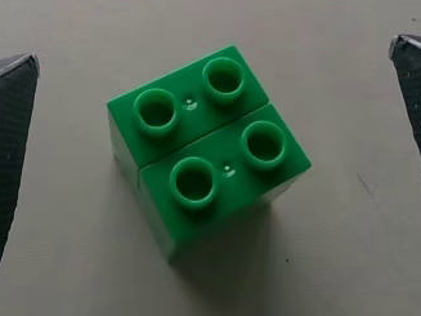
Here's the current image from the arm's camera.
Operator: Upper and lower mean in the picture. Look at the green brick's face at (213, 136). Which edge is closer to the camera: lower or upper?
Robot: lower
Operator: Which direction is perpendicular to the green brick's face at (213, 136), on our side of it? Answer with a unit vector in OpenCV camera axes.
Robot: (0.10, -0.27, -0.96)
